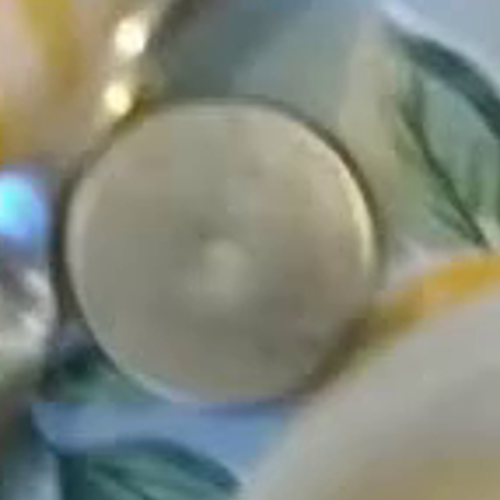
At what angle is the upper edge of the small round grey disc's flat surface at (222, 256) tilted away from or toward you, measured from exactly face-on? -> Toward by 1°
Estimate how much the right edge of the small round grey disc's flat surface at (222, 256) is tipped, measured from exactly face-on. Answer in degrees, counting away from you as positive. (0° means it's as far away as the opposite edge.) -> -1
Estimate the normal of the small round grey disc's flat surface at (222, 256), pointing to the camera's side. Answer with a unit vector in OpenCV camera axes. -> [-0.01, 0.02, -1.00]
